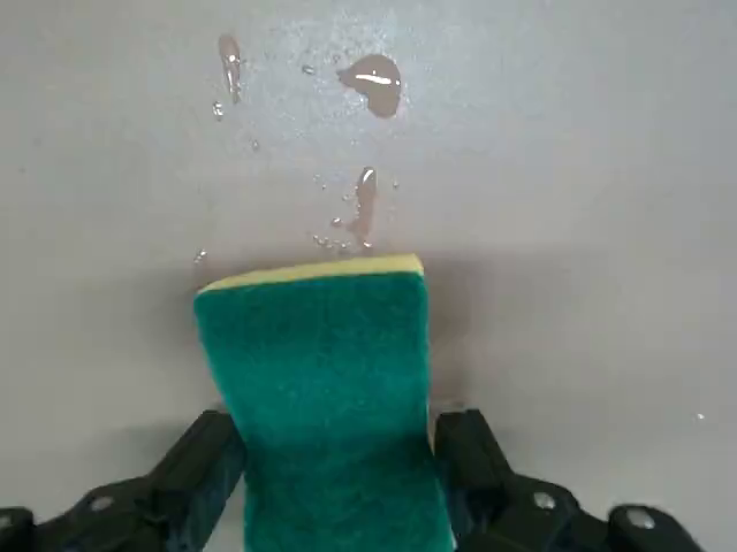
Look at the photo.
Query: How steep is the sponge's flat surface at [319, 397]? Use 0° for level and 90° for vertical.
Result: 3°
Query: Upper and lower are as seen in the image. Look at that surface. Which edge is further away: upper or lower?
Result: Lower
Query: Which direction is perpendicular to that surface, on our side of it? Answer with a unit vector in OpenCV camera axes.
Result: [0.05, 0.21, -0.98]
